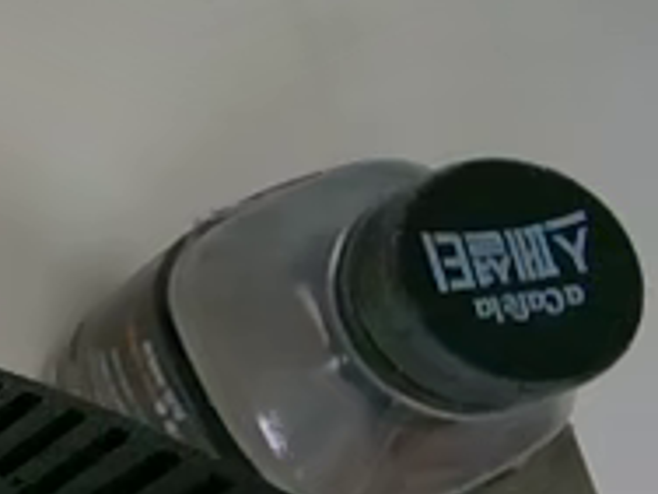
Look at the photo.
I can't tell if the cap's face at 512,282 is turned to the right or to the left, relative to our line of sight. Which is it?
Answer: right
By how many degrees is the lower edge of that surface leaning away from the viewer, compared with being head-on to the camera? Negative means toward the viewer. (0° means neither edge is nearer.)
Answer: -18
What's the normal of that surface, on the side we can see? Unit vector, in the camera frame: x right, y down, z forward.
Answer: [0.44, -0.29, -0.85]
